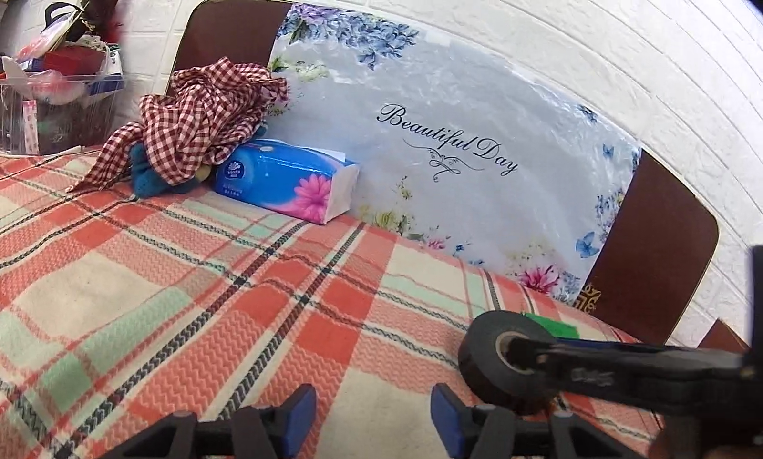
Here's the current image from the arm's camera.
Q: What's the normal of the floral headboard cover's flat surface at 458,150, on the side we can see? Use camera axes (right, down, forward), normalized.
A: x=-0.12, y=0.23, z=-0.97
